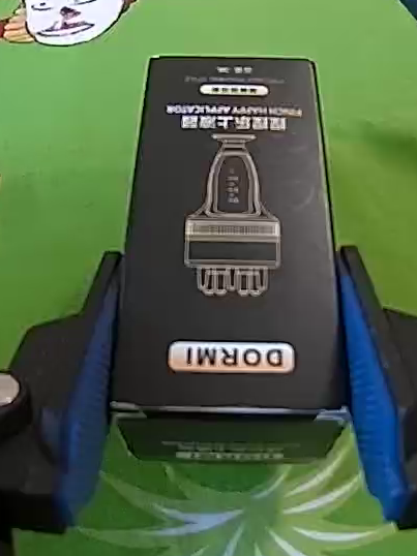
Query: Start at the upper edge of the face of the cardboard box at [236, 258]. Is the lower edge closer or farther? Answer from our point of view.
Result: Closer.
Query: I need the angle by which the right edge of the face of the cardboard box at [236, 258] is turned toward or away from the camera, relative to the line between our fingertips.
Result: 0 deg.
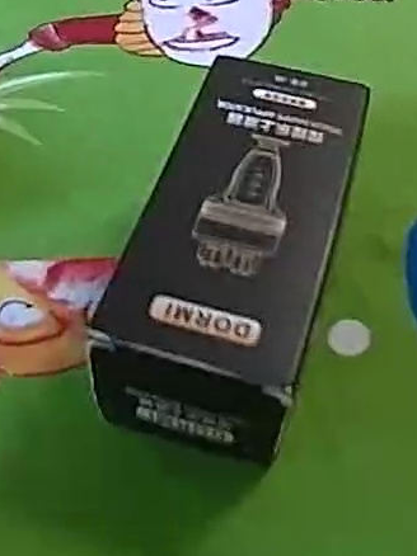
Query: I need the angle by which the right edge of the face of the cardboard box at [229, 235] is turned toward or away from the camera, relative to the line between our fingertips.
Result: 1 deg away.
